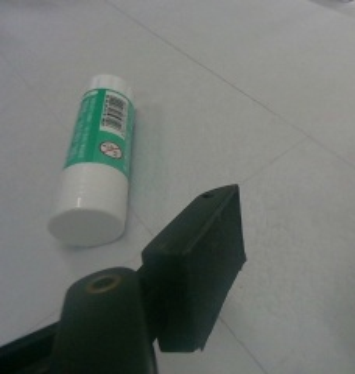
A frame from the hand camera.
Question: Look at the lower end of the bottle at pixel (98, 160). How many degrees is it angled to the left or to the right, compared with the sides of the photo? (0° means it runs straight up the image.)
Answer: 11° left

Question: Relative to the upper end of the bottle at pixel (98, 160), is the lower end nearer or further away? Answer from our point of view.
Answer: nearer

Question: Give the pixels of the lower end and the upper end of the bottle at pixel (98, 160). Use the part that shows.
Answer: (82, 245) and (114, 76)

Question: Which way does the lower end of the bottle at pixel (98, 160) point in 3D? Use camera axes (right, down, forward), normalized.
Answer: (0.00, 0.77, -0.64)

